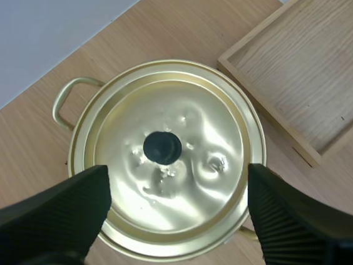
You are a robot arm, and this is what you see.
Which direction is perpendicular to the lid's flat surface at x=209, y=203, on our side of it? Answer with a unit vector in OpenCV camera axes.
x=-0.18, y=-0.17, z=-0.97

